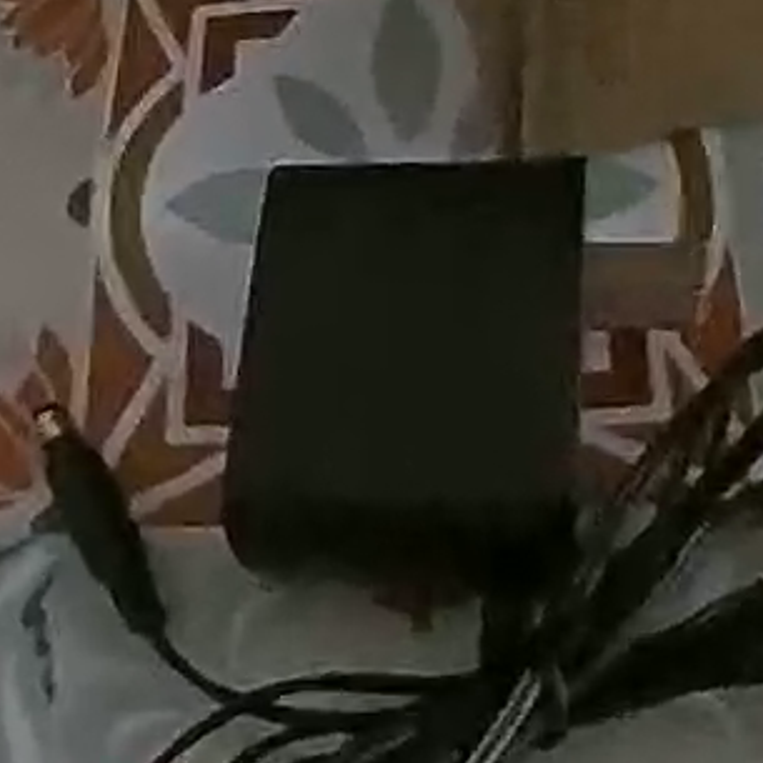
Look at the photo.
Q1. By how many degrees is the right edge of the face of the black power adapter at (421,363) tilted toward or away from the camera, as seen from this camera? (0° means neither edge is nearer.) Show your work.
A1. Normal (right, down, forward): (-0.11, -0.38, -0.92)
Result: Toward the camera by 5°.

